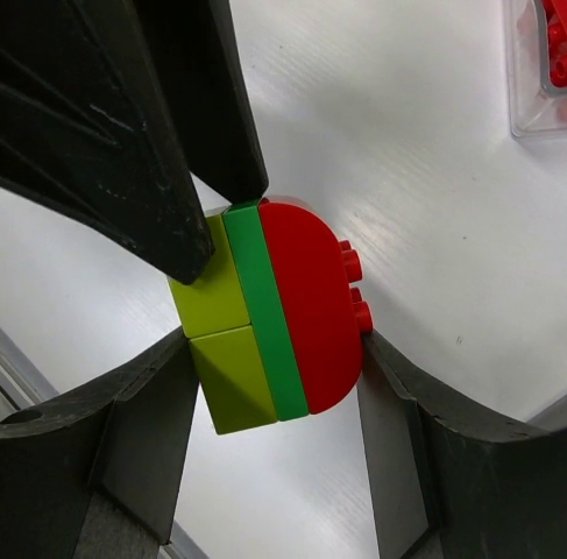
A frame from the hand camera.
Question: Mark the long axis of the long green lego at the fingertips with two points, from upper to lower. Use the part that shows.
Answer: column 237, row 205 and column 295, row 418

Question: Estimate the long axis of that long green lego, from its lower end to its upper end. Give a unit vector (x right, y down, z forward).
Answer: (-0.25, -0.95, -0.19)

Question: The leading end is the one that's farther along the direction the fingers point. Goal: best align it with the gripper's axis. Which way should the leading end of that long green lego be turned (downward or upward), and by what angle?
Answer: Turn it 51° down.

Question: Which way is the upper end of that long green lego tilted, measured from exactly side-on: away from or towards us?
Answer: Towards.

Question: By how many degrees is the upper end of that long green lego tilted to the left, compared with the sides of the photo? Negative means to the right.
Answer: 15

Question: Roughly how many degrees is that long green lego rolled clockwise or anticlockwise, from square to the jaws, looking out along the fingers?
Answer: 18° anticlockwise.

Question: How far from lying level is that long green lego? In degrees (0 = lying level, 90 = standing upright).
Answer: 15°.

